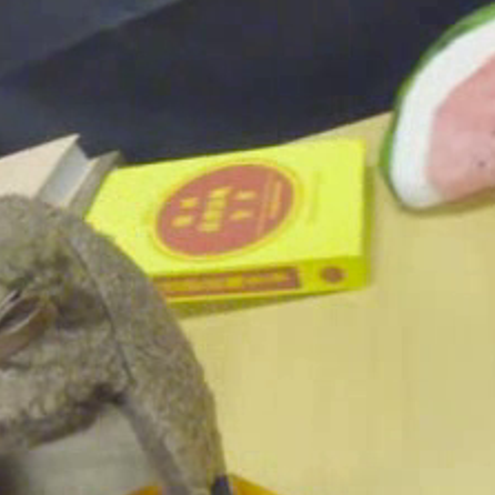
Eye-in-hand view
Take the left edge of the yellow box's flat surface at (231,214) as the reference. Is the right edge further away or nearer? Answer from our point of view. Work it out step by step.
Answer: Normal (right, down, forward): (-0.29, -0.67, -0.68)
Result: nearer
